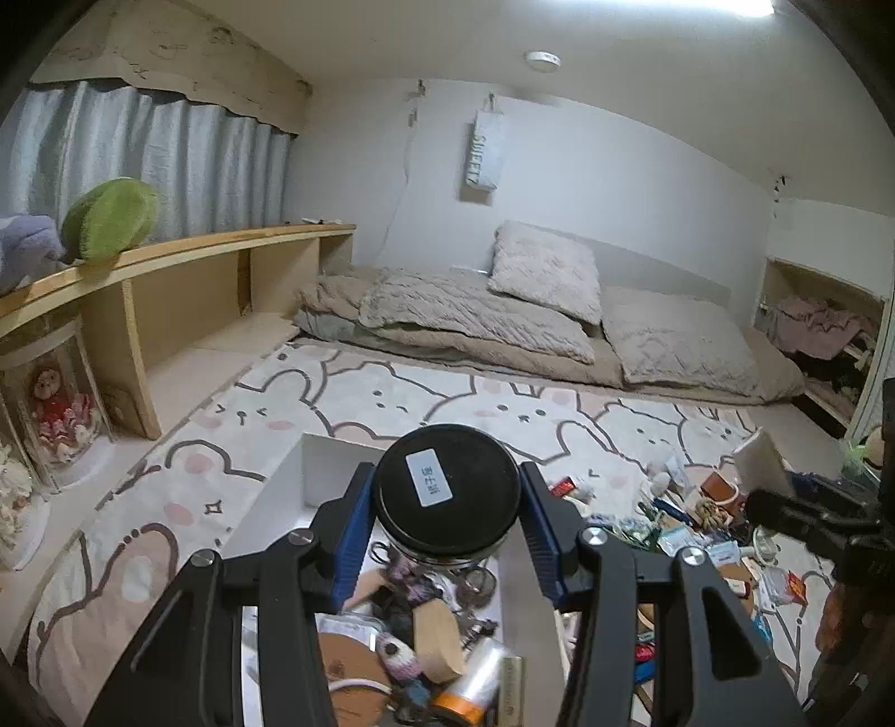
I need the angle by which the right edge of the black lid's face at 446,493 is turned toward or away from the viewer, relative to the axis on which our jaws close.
Toward by 2 degrees
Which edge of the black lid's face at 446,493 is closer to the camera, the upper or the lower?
Lower
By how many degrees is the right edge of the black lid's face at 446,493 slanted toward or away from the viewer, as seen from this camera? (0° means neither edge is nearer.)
Toward by 1 degree
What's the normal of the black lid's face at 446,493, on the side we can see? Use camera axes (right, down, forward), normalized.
[-0.02, -0.70, -0.71]
